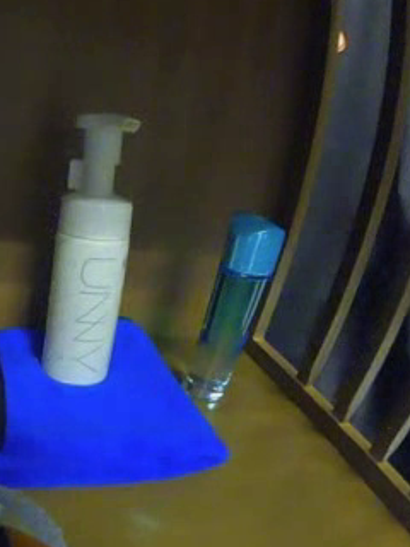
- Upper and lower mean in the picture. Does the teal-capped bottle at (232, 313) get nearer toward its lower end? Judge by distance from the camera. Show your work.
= Ends: lower (195, 407); upper (262, 217)
Axis, upper to lower (right, down, forward): (-0.24, 0.89, 0.39)
Result: nope
